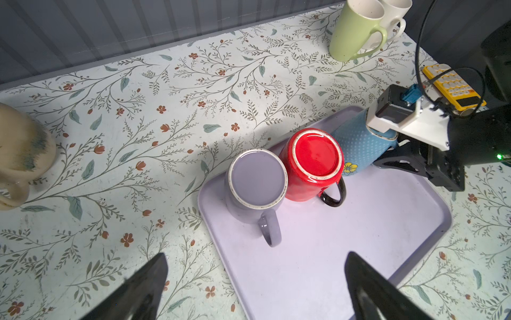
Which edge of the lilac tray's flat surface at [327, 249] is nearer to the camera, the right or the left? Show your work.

Normal (right, down, forward): x=0.12, y=-0.40, z=-0.91
Result: left

